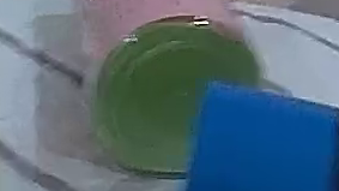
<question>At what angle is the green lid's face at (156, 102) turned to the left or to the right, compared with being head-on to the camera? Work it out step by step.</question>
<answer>Normal (right, down, forward): (0.08, 0.42, -0.90)
Result: 4° right.</answer>
